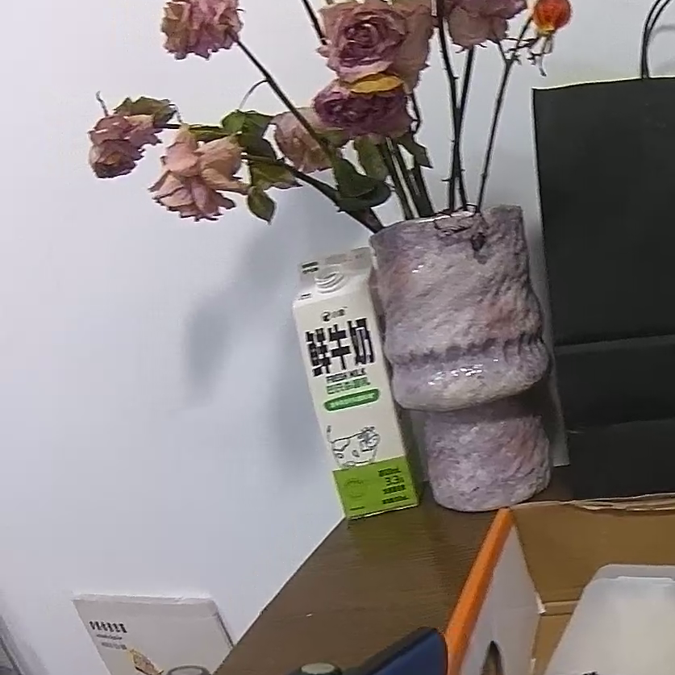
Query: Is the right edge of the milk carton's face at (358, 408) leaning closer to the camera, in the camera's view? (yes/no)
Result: Yes.
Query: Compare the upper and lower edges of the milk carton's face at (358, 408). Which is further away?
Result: The lower edge.
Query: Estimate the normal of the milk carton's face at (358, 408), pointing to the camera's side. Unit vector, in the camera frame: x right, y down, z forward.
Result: [-0.25, 0.11, -0.96]
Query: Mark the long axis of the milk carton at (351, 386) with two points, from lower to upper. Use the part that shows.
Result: (388, 513) and (322, 258)
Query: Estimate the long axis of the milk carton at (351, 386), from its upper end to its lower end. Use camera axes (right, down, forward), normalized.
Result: [0.25, 0.97, 0.04]
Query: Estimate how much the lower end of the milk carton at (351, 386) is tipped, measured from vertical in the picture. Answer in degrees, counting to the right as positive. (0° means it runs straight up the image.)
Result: 14
